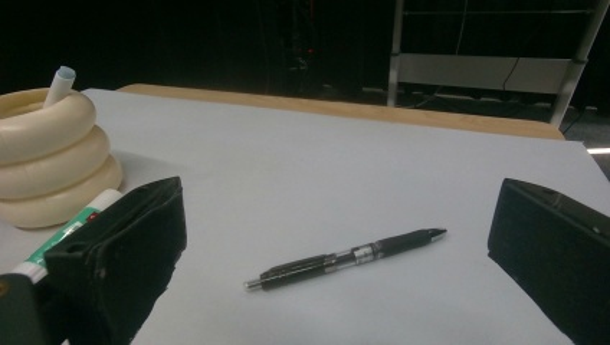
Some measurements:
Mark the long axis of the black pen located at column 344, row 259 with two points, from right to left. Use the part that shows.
column 445, row 231 and column 245, row 285

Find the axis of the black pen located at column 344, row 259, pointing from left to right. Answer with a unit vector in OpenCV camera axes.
(0.96, -0.21, 0.18)

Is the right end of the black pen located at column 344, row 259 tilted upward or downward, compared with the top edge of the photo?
up

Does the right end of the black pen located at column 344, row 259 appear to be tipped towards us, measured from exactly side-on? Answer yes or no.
no

